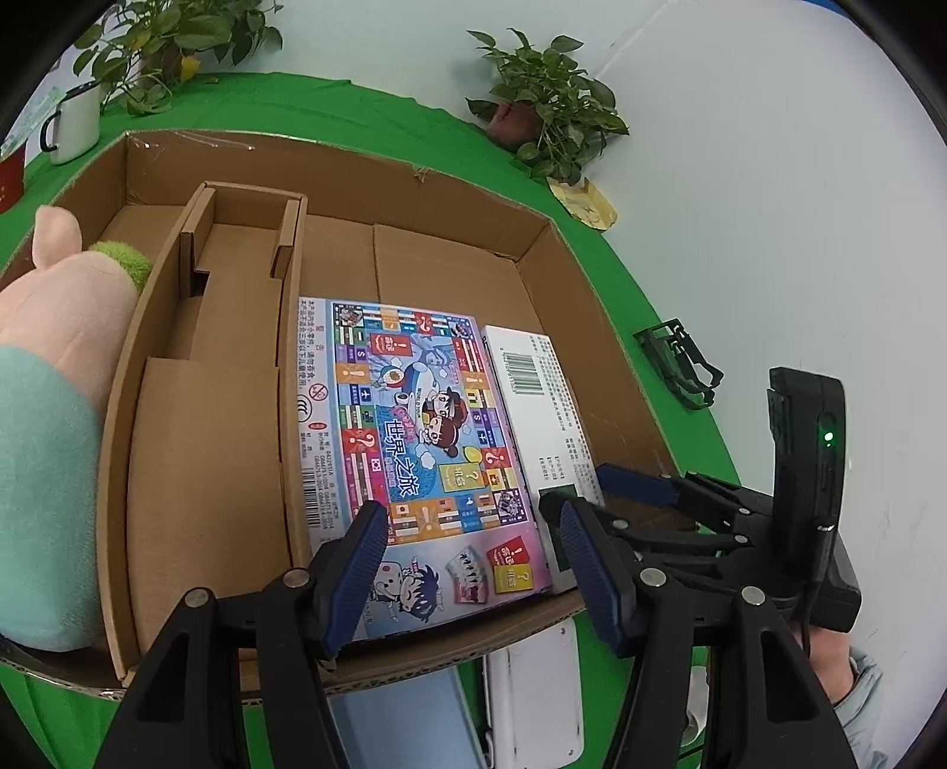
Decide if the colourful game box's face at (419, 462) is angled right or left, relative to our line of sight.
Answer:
right
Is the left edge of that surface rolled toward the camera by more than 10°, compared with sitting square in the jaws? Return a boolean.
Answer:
true
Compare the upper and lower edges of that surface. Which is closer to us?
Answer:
lower
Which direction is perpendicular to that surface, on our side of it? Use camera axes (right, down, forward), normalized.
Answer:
x=0.48, y=-0.50, z=-0.72
